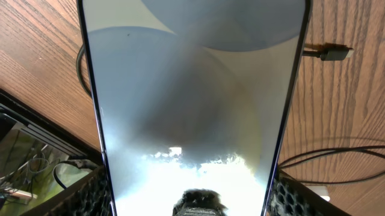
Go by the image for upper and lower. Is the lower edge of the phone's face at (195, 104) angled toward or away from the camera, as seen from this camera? away from the camera
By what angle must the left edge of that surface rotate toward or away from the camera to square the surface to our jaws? turn it 1° toward the camera
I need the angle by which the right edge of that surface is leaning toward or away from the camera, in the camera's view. 0°
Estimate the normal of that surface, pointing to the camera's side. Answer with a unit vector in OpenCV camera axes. [-0.02, 0.38, -0.93]
